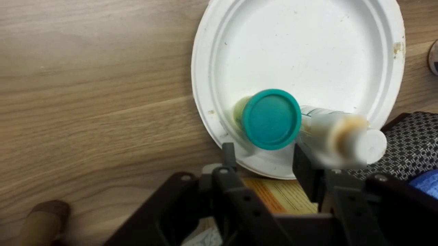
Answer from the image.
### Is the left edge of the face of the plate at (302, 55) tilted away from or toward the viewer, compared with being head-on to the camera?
Toward.

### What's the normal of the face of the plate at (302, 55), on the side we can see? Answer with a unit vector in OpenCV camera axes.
(0.16, 0.19, -0.97)

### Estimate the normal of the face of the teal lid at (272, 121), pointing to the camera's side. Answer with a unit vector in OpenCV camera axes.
(0.16, 0.17, -0.97)

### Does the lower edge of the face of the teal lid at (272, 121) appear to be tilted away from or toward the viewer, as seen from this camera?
Away.

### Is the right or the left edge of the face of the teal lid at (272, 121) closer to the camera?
Left.

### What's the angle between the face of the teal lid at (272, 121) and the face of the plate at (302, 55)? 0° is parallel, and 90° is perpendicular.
2°.

